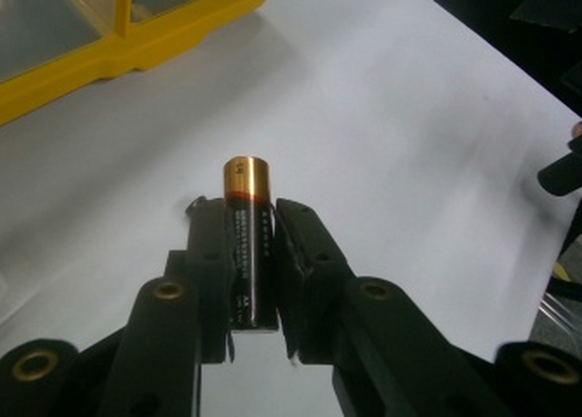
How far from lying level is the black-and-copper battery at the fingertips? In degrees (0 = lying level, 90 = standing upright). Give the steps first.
Ends: upper (246, 156); lower (255, 331)
Axis, lower to upper (right, down, forward): x=-0.07, y=-0.97, z=0.22
Up: x=0.44, y=-0.42, z=-0.79
Result: 11°
